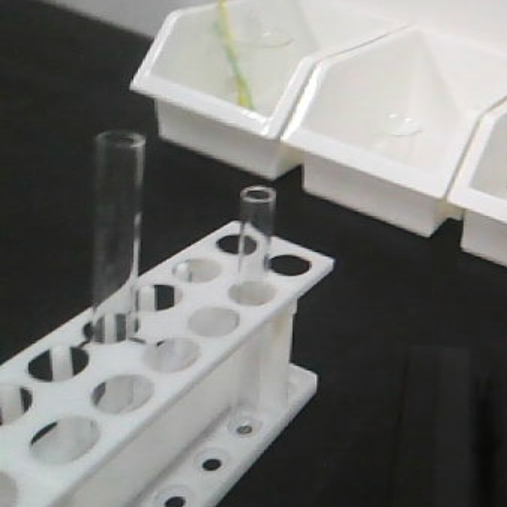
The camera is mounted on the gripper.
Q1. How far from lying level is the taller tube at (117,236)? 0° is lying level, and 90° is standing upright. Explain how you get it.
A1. Ends: upper (119,130); lower (114,342)
Axis, lower to upper (right, down, forward): (0.08, -0.85, -0.51)
Up: (0.04, -0.82, -0.57)
Result: 86 deg

